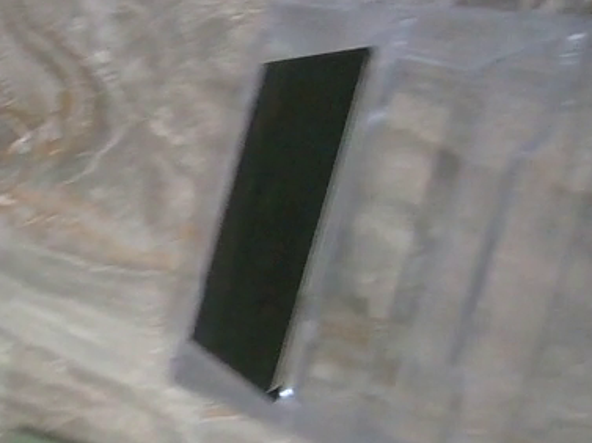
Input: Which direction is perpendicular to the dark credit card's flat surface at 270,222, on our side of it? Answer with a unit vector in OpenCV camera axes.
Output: [-0.78, -0.23, -0.58]
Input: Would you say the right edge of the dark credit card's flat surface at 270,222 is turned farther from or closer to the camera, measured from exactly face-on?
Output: Closer.
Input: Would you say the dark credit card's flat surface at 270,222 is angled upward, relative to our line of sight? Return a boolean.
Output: True
